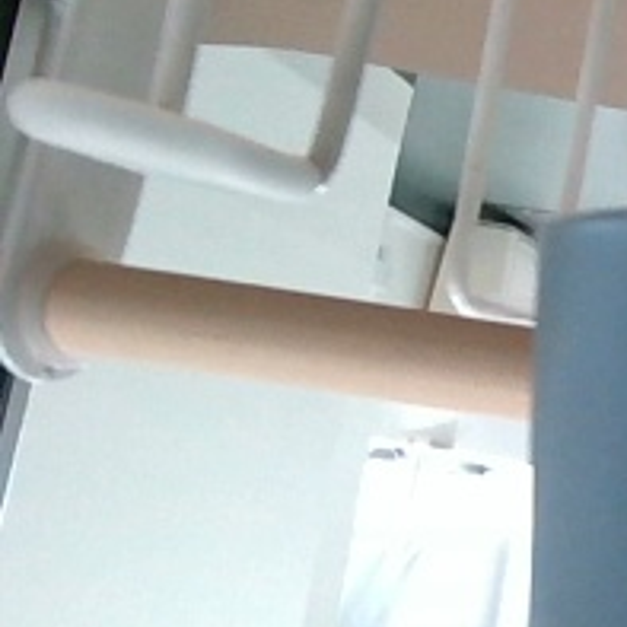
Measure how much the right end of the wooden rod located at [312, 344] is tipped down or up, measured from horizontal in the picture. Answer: down by 9 degrees
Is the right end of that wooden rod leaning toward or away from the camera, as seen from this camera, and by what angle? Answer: toward by 30 degrees
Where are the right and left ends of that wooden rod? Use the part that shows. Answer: [534, 378] and [46, 302]
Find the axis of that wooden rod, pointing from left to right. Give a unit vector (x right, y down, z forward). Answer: x=0.86, y=0.13, z=-0.49
